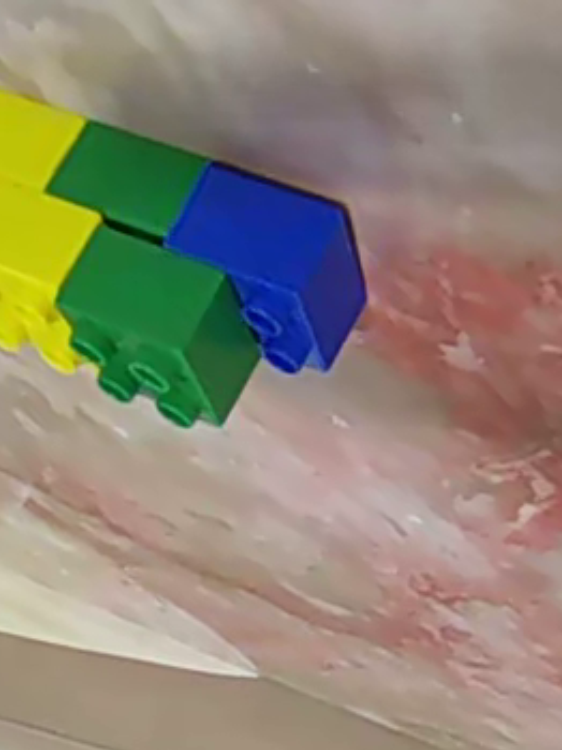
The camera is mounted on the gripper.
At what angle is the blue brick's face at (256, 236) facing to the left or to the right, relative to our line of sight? 14 degrees to the left
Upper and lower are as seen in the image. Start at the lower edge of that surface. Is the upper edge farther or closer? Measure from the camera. farther
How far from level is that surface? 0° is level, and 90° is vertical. 86 degrees
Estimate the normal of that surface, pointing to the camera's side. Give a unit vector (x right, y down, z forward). [-0.18, -0.49, -0.85]
